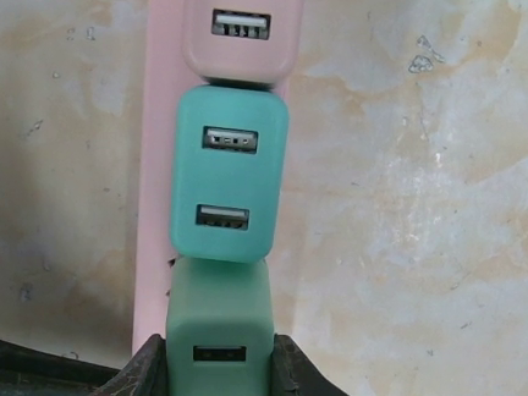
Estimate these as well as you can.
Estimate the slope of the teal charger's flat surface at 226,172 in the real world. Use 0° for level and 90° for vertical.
1°.
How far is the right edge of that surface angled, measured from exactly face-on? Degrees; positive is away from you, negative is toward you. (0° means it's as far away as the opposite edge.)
-4
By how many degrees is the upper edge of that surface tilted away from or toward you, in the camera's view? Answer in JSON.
{"direction": "toward", "degrees": 8}
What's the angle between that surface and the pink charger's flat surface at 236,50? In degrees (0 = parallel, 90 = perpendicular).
1°.
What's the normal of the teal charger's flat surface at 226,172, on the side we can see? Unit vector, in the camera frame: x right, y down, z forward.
(0.00, 0.18, -0.98)
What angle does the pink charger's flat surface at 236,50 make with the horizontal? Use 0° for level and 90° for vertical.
1°.
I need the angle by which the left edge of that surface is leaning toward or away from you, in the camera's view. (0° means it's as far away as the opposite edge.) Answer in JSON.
{"direction": "away", "degrees": 3}
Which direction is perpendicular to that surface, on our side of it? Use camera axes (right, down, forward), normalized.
(0.00, 0.20, -0.98)
